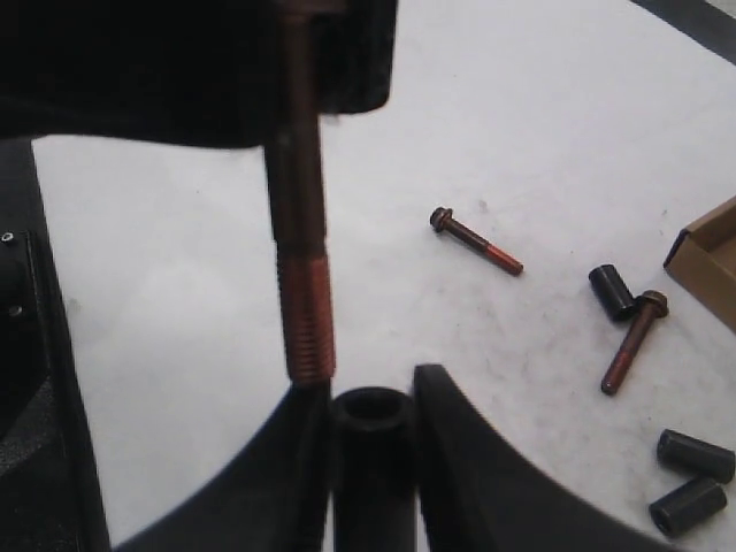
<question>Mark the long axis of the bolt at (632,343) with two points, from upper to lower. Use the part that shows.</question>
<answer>(658,292) and (606,394)</answer>
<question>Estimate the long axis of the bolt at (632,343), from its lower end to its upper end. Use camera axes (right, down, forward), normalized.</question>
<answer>(0.58, -0.73, 0.35)</answer>
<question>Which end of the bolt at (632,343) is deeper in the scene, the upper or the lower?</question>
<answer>Upper</answer>
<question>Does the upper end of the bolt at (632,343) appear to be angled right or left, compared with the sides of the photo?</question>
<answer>Right</answer>
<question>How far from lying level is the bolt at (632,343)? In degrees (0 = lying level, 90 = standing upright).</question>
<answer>6 deg</answer>
